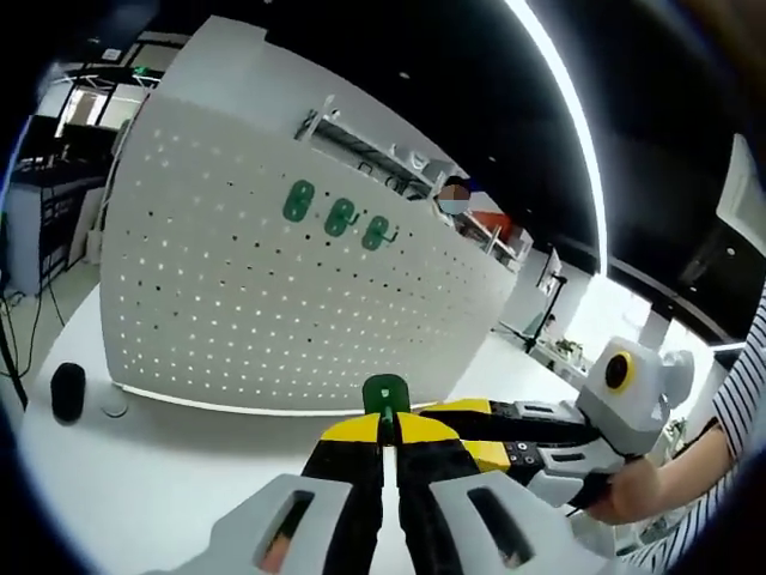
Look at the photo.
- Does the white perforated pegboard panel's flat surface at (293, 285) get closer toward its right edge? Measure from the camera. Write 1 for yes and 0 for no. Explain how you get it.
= Normal (right, down, forward): (0.48, 0.40, -0.78)
Result: 0
